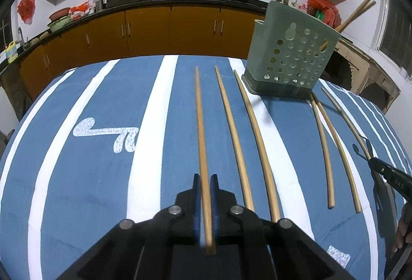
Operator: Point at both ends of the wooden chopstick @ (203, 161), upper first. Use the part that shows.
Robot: (196, 66) and (211, 254)
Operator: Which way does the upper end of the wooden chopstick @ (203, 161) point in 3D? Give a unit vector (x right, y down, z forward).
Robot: [-0.08, -0.78, 0.63]
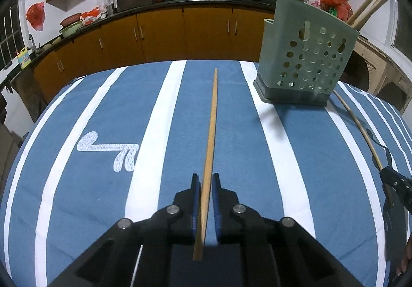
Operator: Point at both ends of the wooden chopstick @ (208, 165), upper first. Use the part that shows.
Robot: (216, 68) and (198, 261)
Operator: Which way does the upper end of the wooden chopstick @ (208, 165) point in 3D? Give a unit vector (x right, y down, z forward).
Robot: [0.09, -0.78, 0.63]
